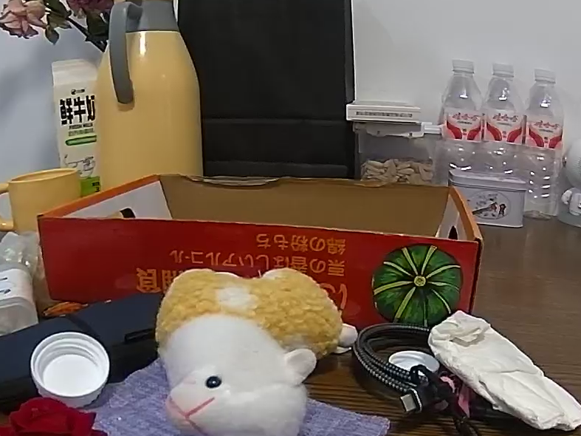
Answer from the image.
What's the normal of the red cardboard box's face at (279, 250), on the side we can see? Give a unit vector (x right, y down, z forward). [-0.21, 0.25, -0.95]
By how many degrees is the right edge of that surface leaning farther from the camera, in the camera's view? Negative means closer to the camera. -14
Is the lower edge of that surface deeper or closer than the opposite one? deeper
